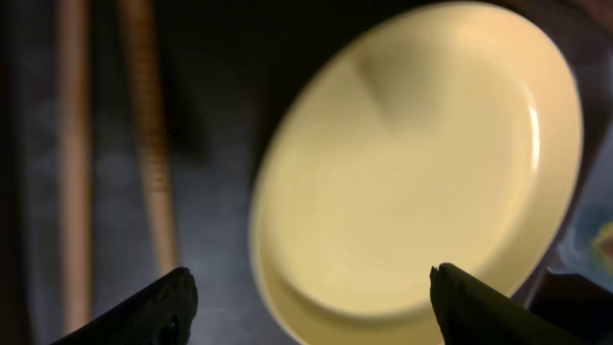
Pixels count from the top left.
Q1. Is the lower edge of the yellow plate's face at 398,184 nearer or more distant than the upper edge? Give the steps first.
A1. Normal (right, down, forward): (0.29, 0.33, -0.90)
Result: More distant.

